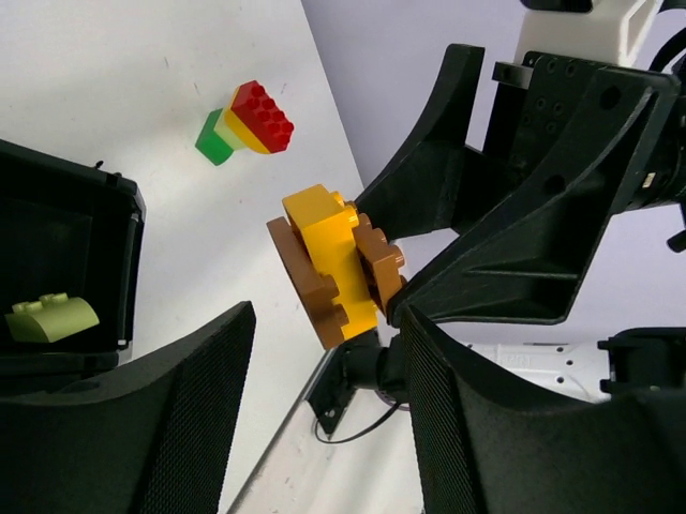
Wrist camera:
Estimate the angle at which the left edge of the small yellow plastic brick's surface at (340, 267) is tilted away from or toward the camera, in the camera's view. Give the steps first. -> Normal (right, down, forward): x=0.26, y=0.36, z=-0.90
Result: Toward the camera by 16°
